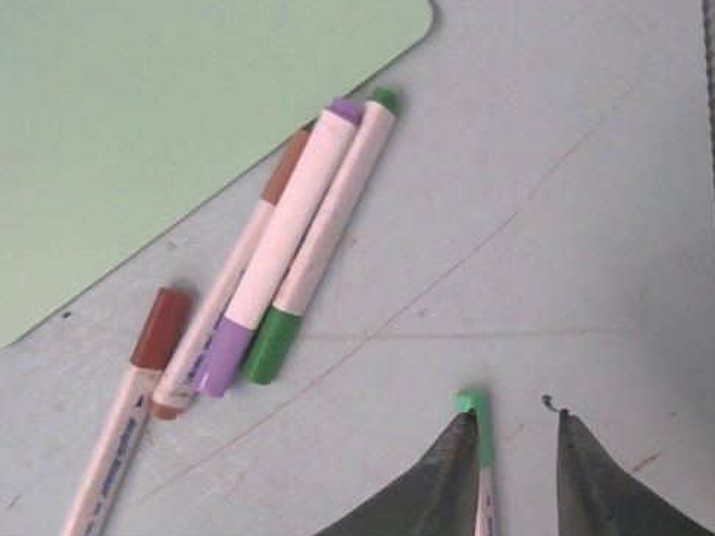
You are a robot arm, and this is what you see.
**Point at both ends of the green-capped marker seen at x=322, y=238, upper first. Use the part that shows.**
x=393, y=92 and x=253, y=382

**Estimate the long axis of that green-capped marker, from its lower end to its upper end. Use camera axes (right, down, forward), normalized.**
x=0.43, y=-0.90, z=-0.02

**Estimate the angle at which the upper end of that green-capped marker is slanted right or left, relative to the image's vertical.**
right by 26°

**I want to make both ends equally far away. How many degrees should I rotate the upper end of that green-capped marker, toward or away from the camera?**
0°

